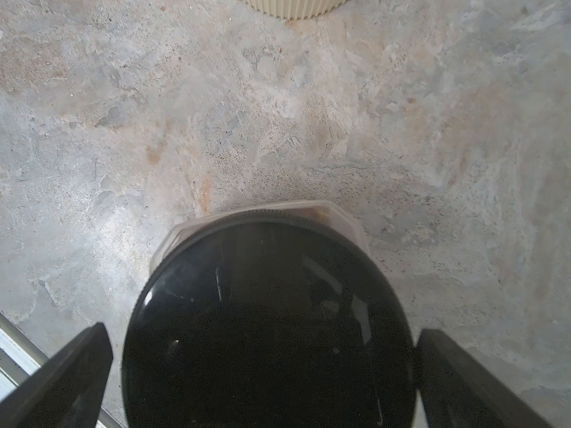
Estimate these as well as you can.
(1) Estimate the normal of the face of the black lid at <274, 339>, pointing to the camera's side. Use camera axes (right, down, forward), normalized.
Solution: x=0.03, y=0.15, z=-0.99
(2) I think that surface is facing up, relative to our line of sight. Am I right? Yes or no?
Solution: No
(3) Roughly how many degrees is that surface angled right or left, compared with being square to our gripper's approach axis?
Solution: Left by 3 degrees
